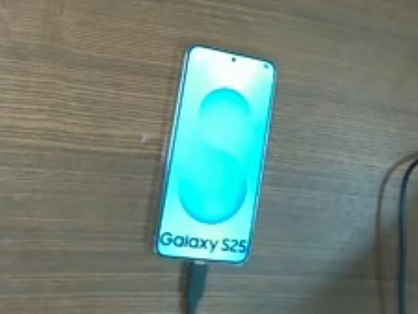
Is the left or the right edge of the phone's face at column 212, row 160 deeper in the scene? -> The right edge
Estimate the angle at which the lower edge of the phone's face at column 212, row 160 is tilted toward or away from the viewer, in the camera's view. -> Away from the viewer by 4 degrees
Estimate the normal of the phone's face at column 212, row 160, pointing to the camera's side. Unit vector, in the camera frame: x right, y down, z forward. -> (0.35, 0.07, -0.94)
